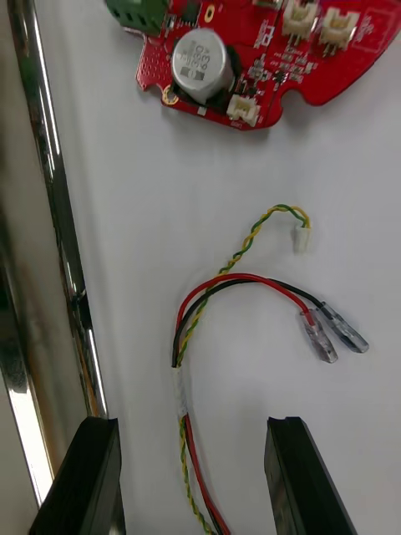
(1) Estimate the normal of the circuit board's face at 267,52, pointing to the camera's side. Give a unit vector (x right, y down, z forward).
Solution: [-0.29, 0.19, -0.94]
